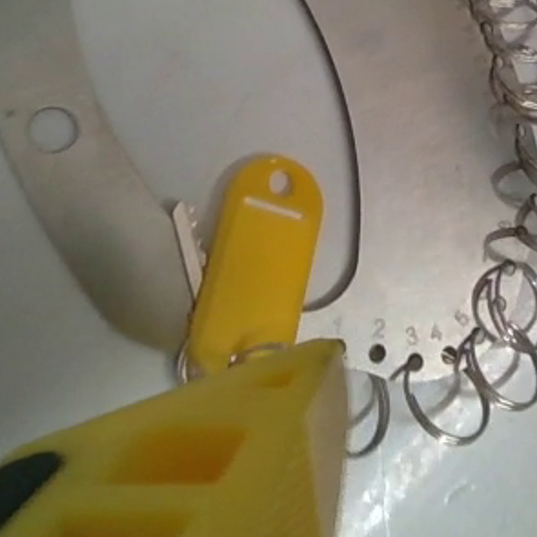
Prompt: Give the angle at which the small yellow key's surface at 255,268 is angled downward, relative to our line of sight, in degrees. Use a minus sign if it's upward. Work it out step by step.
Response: Normal (right, down, forward): (0.29, -0.07, -0.95)
Result: -4

